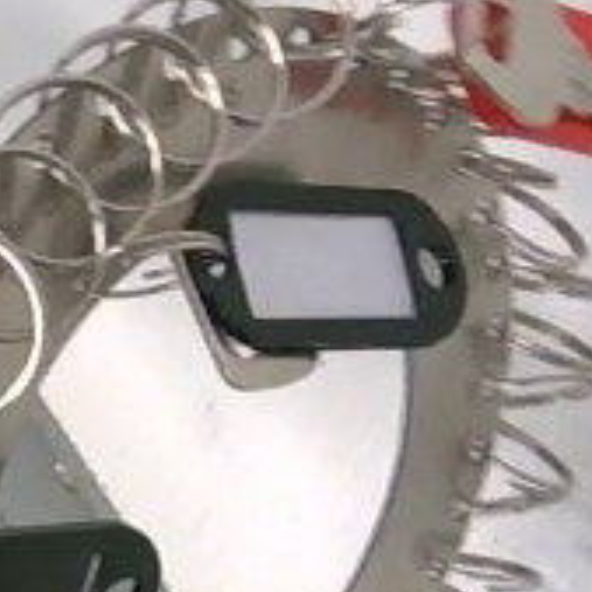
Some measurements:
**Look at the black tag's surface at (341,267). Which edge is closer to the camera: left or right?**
Left.

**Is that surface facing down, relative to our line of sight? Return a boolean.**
False

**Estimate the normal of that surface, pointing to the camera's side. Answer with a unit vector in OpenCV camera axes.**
x=0.65, y=-0.19, z=-0.73

